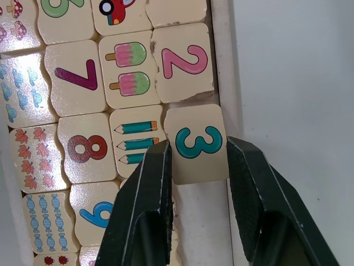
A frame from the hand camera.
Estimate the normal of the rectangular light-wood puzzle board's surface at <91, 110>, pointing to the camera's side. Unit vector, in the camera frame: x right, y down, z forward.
[-0.07, 0.15, -0.99]
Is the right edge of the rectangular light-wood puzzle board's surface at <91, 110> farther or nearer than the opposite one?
Nearer
